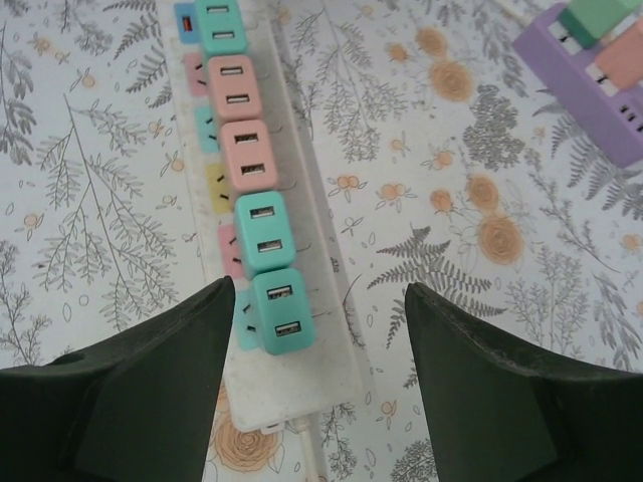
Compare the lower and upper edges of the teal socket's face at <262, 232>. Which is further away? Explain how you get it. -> Normal (right, down, forward): x=0.20, y=-0.20, z=-0.96
Result: upper
